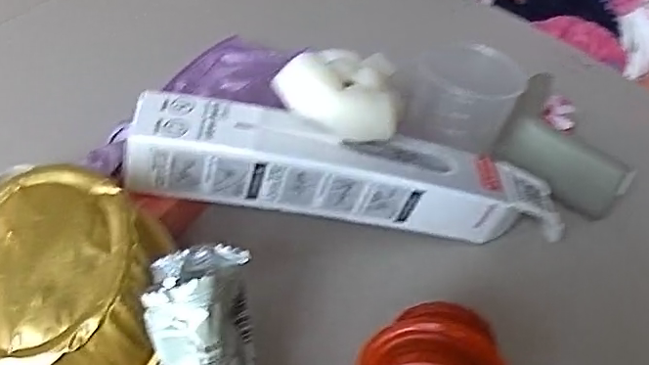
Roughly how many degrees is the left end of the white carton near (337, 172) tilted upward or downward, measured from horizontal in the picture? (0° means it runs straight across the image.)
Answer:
10° up
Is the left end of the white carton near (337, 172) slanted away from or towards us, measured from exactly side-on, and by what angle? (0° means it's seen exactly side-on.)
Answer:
13° towards
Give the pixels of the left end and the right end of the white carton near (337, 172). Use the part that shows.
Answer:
(125, 143) and (548, 220)
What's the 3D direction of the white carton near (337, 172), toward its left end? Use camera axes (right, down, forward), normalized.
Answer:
(-0.97, -0.19, -0.18)
